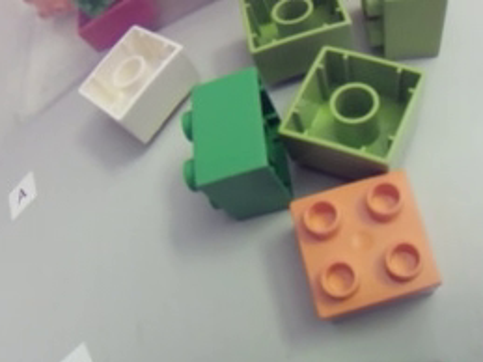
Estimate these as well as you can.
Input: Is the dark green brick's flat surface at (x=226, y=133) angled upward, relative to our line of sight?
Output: yes
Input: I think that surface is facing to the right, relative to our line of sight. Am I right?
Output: no
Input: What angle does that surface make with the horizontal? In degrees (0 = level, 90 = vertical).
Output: 1 degree
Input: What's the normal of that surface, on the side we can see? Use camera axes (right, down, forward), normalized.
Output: x=-0.32, y=-0.36, z=-0.88
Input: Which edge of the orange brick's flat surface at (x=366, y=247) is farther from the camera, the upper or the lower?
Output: upper
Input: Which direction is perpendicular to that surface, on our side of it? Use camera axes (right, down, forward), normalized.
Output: x=-0.32, y=-0.37, z=-0.87
